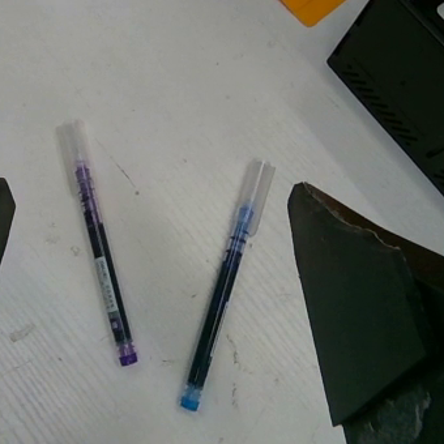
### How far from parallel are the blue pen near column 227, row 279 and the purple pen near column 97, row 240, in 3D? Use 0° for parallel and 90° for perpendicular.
37 degrees

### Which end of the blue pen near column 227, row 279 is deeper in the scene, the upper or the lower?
the upper end

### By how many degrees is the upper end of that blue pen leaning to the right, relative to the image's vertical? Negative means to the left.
18

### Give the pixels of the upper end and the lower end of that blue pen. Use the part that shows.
column 264, row 161 and column 185, row 408

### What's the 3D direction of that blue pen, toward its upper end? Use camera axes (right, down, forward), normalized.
x=0.31, y=-0.92, z=0.24

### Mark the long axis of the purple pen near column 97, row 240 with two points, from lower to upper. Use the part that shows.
column 129, row 364 and column 68, row 123

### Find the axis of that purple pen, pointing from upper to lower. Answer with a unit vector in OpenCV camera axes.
x=0.31, y=0.93, z=-0.17

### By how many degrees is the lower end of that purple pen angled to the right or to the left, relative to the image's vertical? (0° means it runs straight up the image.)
to the right by 14 degrees

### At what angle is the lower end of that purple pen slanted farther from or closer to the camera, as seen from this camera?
closer to the camera by 12 degrees

